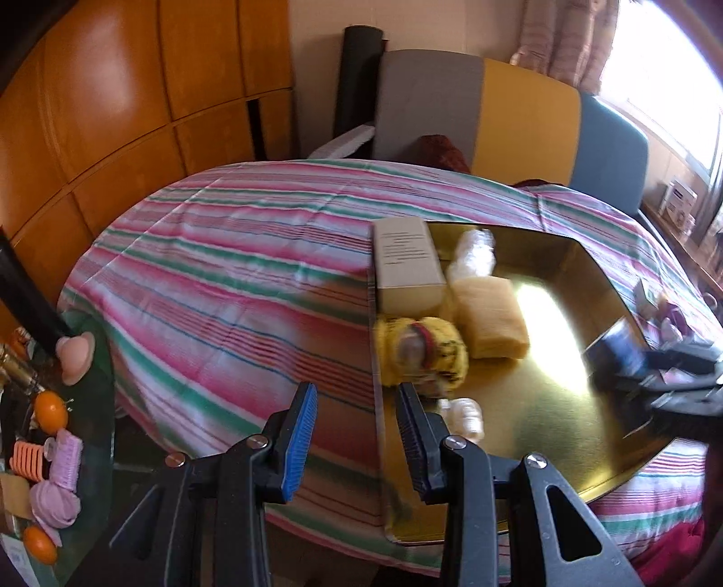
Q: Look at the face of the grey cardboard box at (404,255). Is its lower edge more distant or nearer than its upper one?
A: Nearer.
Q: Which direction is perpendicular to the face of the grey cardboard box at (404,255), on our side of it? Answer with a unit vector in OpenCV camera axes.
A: x=-0.10, y=-0.66, z=-0.75
